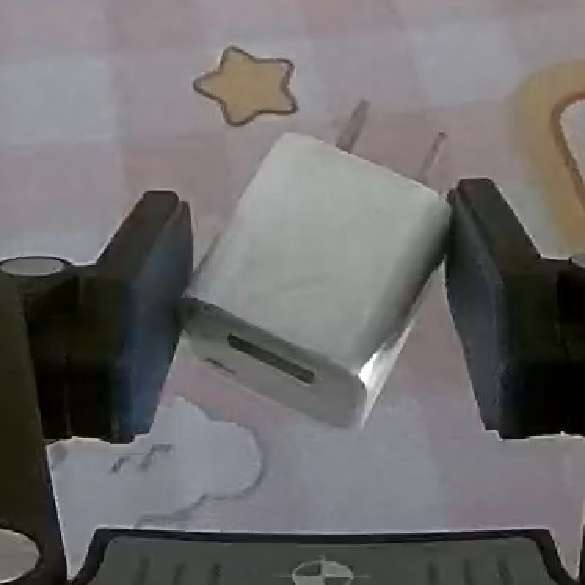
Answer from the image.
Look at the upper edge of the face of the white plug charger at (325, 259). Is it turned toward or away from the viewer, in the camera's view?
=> away
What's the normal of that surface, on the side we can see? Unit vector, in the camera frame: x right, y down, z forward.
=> x=-0.04, y=-0.50, z=-0.86
